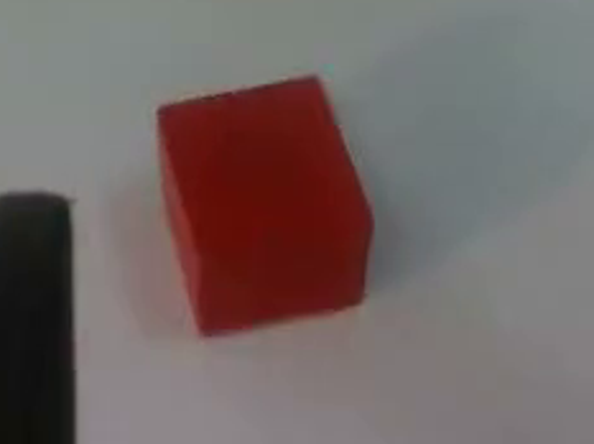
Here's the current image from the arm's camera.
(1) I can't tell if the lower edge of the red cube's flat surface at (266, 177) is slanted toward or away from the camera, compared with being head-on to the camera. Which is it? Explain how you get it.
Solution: Normal (right, down, forward): x=0.02, y=-0.50, z=-0.86
Result: Toward.
